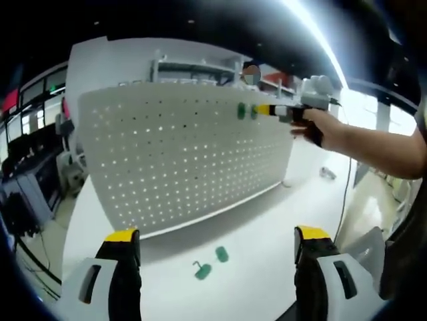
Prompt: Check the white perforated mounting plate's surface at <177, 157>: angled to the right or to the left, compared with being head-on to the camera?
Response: To the right

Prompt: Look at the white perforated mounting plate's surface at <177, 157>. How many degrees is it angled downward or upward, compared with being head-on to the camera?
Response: 20° downward

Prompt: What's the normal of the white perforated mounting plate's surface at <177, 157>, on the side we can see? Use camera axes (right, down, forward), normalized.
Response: (0.53, 0.34, -0.77)

